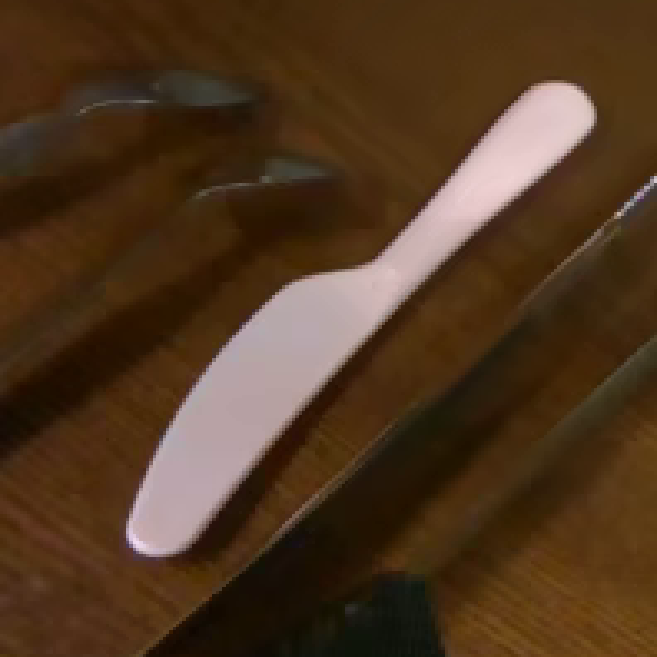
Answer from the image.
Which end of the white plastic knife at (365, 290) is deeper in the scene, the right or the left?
The right end.
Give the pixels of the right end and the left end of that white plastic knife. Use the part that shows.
(580, 92) and (106, 529)
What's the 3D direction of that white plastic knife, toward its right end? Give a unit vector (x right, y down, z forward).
x=0.58, y=-0.62, z=0.53
